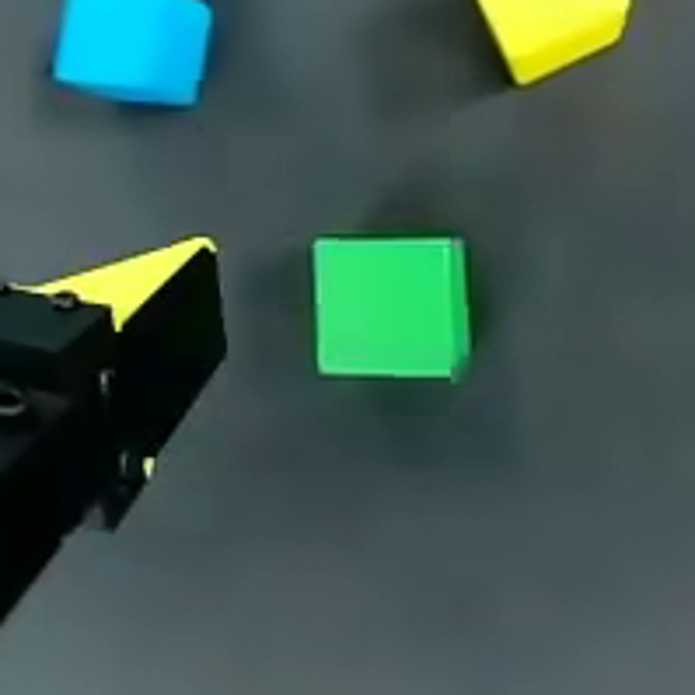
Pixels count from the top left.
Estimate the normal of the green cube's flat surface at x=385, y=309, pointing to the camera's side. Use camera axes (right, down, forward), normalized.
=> (-0.28, 0.15, -0.95)
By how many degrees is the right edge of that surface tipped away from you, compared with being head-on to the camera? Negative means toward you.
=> -14
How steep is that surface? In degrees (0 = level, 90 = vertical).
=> 1 degree
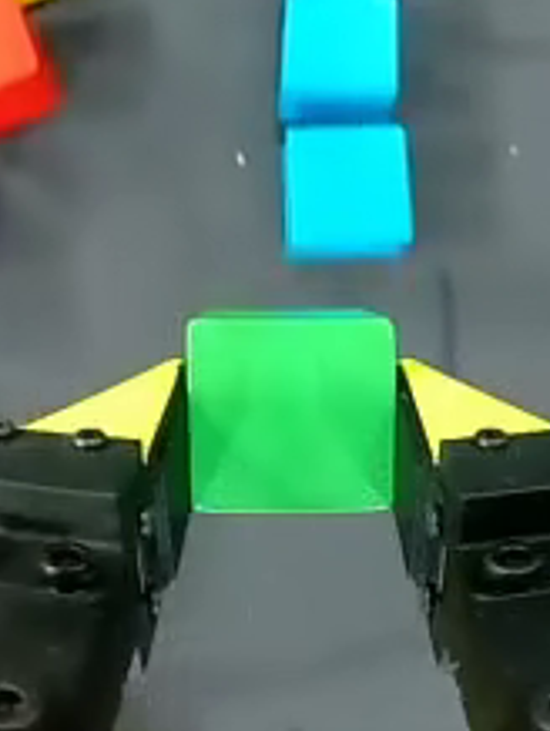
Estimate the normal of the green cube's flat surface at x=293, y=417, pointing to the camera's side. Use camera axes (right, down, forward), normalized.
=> (0.02, 0.12, -0.99)
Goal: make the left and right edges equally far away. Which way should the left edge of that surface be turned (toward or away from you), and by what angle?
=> turn it away from me by 3 degrees
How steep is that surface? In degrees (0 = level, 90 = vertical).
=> 4 degrees
